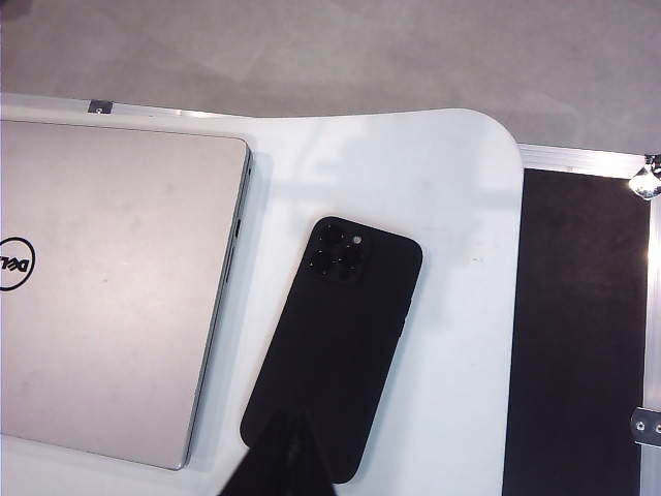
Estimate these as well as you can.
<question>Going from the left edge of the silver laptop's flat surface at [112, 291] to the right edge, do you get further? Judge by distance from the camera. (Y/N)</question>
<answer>N</answer>
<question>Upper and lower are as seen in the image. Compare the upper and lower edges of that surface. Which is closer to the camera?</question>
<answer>Lower</answer>
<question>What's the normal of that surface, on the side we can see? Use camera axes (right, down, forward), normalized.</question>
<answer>(-0.15, -0.24, -0.96)</answer>
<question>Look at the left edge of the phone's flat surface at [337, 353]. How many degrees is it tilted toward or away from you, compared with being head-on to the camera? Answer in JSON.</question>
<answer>{"direction": "away", "degrees": 1}</answer>
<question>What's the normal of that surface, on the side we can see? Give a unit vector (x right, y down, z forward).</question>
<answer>(-0.04, -0.22, -0.97)</answer>
